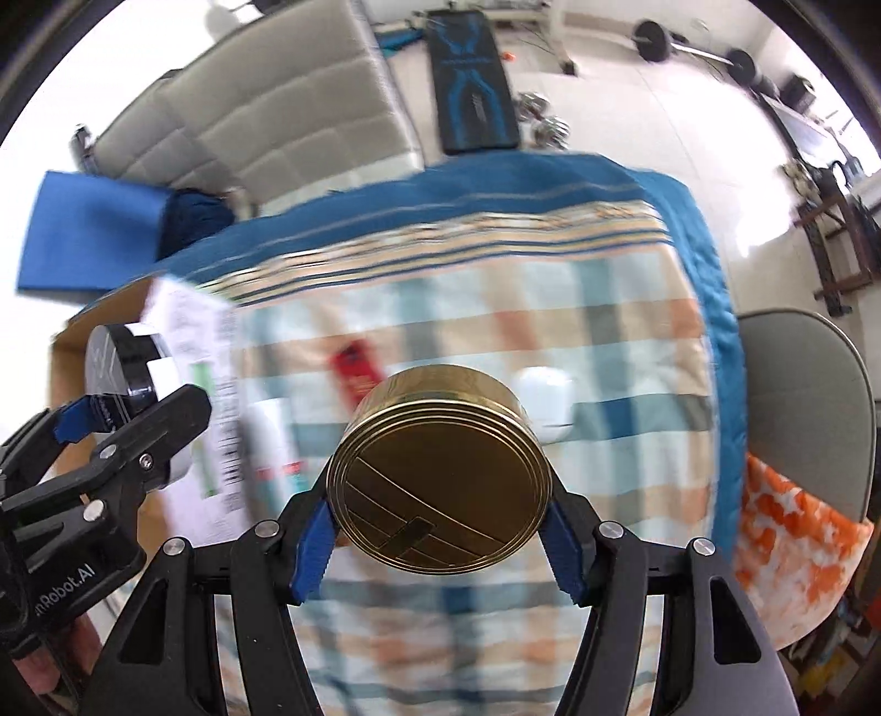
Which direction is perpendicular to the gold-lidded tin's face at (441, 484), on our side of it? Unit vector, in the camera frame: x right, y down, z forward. [0.00, 0.15, -0.99]
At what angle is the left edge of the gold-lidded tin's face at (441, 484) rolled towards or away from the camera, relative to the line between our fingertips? 0°
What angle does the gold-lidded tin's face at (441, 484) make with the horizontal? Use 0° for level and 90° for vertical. 17°
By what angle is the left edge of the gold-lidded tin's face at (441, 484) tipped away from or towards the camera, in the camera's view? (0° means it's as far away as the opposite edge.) 0°
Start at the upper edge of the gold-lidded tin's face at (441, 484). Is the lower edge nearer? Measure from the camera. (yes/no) no
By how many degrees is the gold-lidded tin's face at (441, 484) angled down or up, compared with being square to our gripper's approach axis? 3° up
